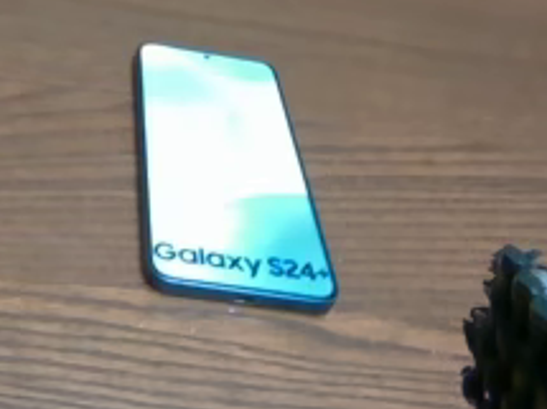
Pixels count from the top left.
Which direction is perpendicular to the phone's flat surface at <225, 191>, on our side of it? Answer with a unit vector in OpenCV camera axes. (0.32, -0.69, -0.65)
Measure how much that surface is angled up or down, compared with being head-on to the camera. 47 degrees up
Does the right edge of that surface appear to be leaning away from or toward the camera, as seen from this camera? Away from the camera
